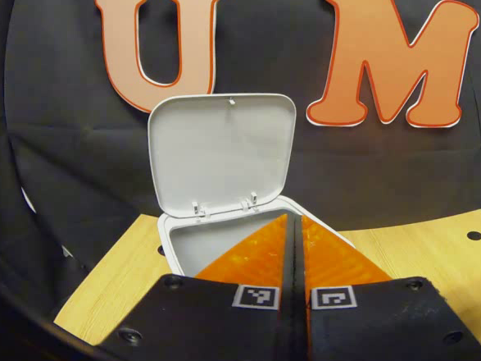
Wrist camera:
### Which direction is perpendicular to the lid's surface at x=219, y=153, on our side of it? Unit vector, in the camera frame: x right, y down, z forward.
[0.38, 0.58, -0.72]

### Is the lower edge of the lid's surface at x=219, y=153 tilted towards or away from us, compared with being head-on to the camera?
Away.

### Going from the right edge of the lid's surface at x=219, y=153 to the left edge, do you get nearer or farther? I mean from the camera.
Nearer.

